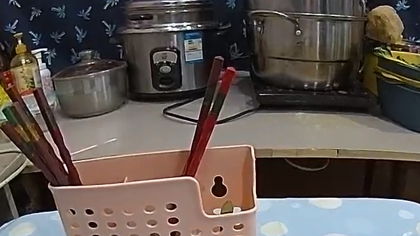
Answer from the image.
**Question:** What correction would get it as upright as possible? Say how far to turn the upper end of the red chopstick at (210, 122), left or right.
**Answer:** Turn it left by 24 degrees.

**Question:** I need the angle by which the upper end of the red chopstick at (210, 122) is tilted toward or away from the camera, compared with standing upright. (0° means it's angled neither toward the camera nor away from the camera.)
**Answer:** Toward the camera by 3 degrees.

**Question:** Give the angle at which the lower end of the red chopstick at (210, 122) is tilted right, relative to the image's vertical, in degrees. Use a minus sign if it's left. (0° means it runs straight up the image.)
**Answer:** -21

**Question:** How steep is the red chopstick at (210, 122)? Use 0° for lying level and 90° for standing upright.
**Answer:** 66 degrees.

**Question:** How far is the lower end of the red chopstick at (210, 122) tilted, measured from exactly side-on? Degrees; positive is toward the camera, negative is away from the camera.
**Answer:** -19

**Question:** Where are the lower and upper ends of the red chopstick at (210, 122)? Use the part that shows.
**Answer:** (189, 177) and (231, 67)

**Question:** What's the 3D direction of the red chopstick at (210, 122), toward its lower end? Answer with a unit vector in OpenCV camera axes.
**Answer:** x=-0.33, y=0.89, z=0.31

